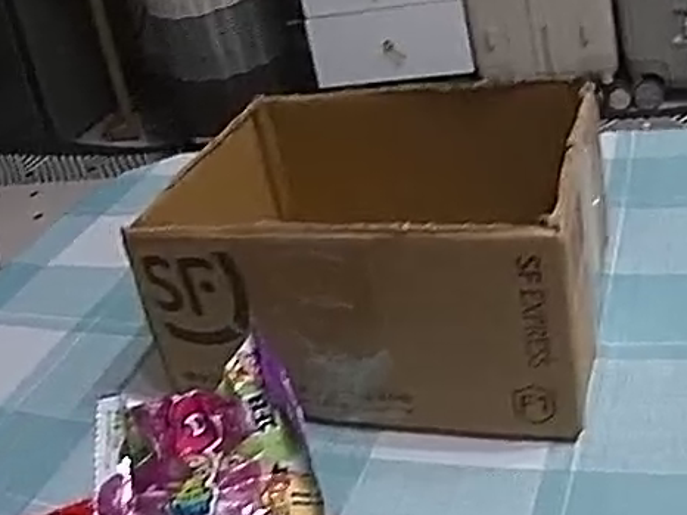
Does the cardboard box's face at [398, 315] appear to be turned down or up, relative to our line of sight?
Down.

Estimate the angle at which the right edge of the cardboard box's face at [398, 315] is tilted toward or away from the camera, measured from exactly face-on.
Toward by 23 deg.

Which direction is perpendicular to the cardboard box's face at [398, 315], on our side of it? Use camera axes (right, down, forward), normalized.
[-0.37, 0.50, -0.78]

